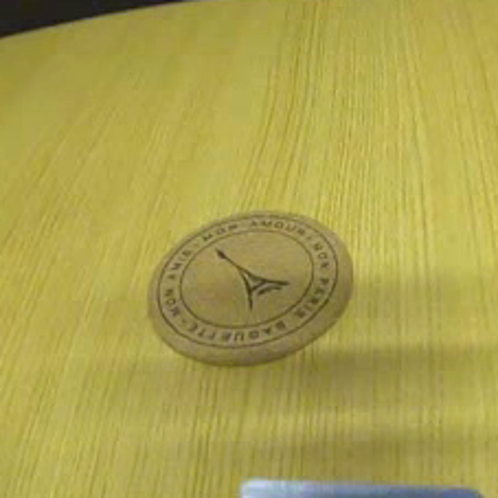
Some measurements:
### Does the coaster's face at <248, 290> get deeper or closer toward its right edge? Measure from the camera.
closer

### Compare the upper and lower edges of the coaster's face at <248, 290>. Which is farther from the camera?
upper

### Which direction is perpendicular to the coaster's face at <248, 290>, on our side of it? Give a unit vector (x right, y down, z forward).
x=-0.20, y=-0.69, z=-0.70

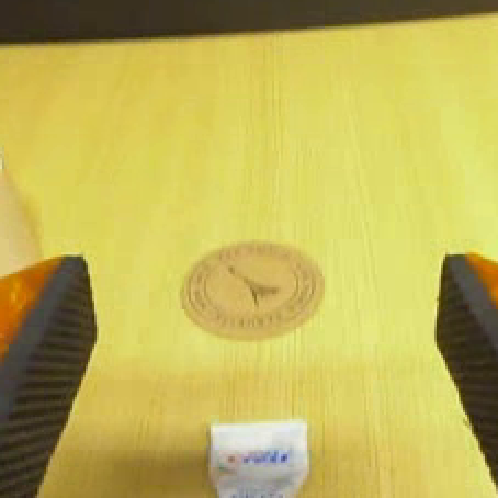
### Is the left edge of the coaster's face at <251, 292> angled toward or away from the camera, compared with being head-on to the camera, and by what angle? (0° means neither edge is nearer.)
away by 8 degrees

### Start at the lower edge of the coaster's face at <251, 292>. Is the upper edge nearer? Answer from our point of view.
no

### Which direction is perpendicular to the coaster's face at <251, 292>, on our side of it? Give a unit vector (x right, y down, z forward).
x=-0.12, y=-0.64, z=-0.76

